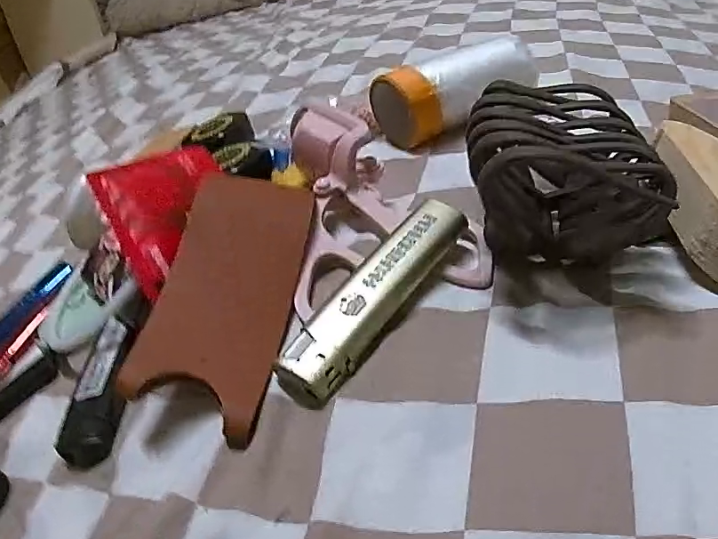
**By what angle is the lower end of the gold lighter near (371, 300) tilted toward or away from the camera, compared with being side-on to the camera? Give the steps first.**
Ends: lower (291, 396); upper (455, 207)
Axis, upper to lower (right, down, forward): (-0.60, 0.65, -0.46)
Result: toward the camera by 28°

